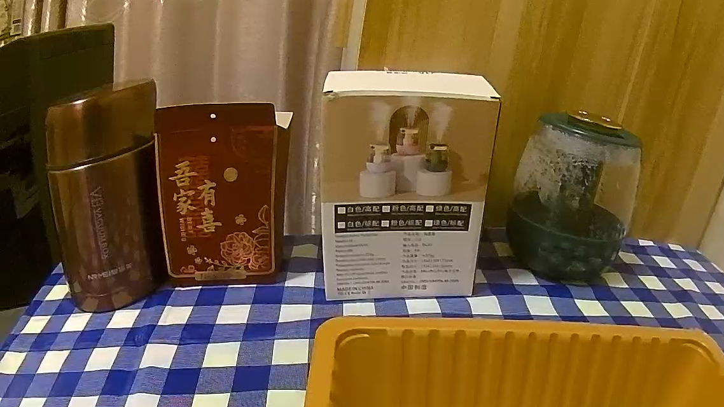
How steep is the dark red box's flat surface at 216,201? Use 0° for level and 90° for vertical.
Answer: 90 degrees
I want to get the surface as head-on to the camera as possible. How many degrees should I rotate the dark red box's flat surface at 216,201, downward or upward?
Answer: turn it up by 21 degrees
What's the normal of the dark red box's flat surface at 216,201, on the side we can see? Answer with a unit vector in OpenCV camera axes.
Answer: [0.03, 0.36, -0.93]
